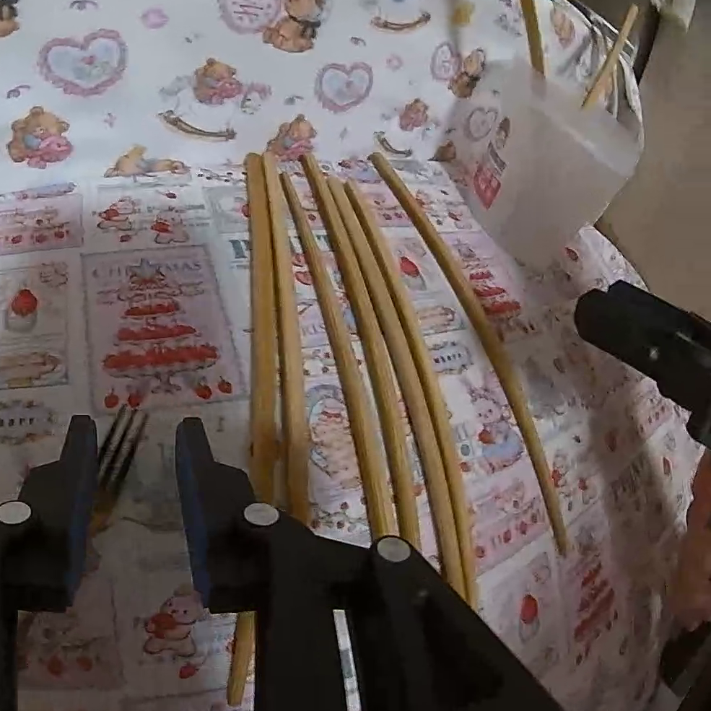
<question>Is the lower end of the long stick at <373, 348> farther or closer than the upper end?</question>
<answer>closer</answer>
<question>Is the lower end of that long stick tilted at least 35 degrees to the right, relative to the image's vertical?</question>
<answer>no</answer>
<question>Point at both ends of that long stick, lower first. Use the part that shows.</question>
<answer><410, 549> and <305, 155></answer>
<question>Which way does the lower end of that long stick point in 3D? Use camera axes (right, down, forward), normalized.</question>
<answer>x=0.23, y=0.87, z=-0.44</answer>
